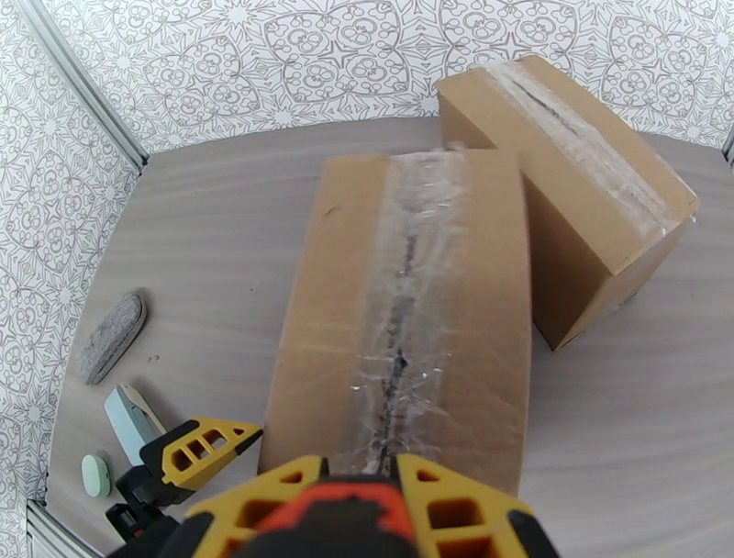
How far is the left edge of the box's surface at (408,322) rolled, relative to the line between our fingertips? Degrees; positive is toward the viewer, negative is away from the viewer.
-15
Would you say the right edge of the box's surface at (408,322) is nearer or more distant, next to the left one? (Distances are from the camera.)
nearer
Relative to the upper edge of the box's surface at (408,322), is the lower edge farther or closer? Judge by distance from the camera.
closer
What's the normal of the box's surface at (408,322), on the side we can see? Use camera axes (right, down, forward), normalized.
(-0.26, -0.41, -0.88)
